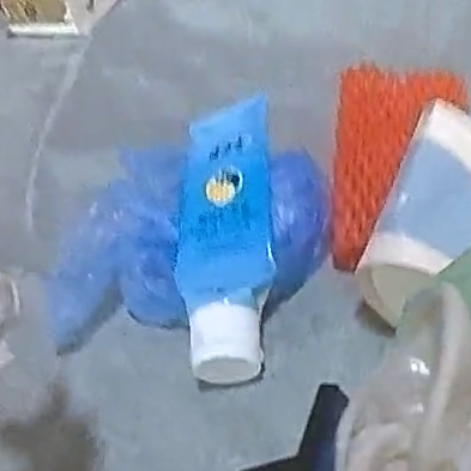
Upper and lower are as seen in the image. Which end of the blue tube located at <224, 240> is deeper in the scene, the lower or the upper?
The upper end
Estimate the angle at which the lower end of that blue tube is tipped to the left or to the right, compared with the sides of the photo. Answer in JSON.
{"direction": "none", "degrees": 0}
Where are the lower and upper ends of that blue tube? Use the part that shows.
<227, 386> and <227, 93>
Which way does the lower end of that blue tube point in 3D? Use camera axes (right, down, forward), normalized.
[0.01, 0.80, -0.60]
